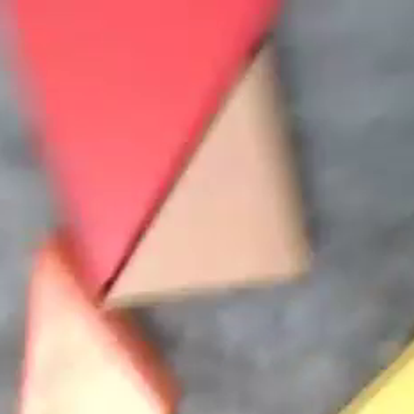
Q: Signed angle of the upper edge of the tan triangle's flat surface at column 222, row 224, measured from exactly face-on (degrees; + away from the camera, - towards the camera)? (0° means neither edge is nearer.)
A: -14
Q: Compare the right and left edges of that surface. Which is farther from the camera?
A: left
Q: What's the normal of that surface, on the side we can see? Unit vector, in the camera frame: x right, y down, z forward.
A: [-0.16, 0.23, -0.96]
